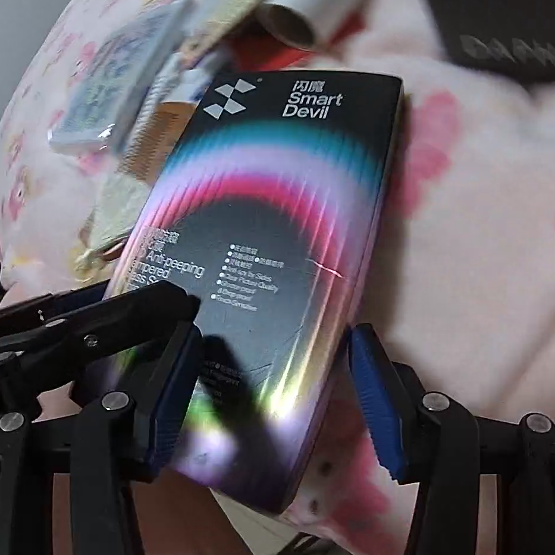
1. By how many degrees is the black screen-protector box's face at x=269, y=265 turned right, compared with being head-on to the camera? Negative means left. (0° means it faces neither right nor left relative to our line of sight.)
-18
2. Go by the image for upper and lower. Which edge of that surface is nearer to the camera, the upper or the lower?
Lower.
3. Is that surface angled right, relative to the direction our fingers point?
No.
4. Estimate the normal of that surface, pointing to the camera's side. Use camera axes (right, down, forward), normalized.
x=-0.28, y=-0.27, z=-0.92
